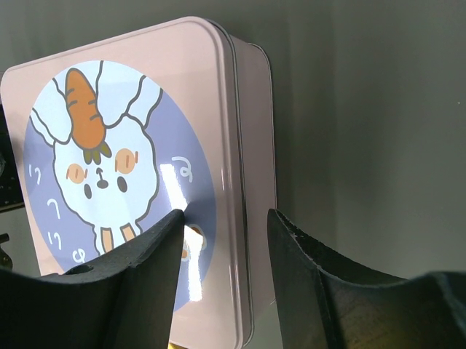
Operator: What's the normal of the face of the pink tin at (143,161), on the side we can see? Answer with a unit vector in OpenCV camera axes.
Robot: (-0.46, 0.15, -0.88)
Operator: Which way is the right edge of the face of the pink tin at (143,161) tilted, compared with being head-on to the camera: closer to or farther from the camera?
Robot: Closer to the camera
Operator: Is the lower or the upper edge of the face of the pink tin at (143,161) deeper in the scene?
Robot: The lower edge
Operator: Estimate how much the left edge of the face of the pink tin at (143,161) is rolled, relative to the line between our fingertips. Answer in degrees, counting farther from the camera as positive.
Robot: 28
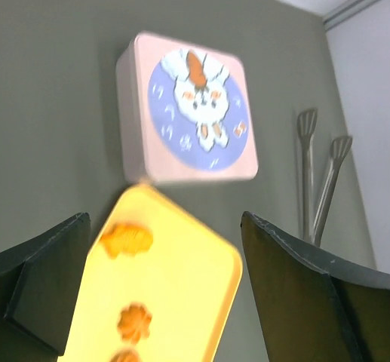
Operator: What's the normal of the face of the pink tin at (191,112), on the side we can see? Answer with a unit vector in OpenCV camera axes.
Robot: (0.59, -0.15, -0.79)
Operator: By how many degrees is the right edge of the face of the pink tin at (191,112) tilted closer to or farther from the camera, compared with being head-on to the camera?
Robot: Farther from the camera by 38 degrees
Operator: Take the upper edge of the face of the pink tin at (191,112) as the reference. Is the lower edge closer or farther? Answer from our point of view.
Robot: Closer
